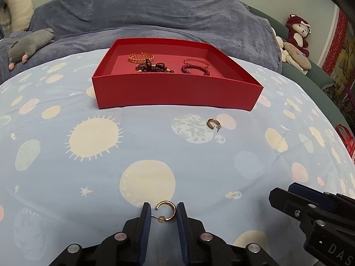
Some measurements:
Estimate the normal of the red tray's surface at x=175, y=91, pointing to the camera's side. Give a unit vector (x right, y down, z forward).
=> (0.17, 0.74, -0.65)
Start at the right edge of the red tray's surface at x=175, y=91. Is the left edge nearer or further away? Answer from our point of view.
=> Nearer.
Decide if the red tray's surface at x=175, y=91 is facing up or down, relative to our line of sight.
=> Down.
